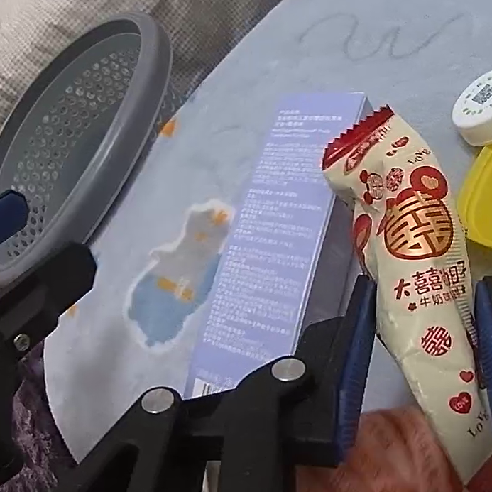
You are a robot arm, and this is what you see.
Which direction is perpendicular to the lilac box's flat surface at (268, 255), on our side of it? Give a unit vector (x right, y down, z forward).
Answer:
x=-0.53, y=-0.36, z=-0.77
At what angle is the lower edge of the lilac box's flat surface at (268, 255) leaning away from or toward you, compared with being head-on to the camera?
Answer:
23 degrees toward me.
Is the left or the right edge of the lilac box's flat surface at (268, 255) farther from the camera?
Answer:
The left edge.
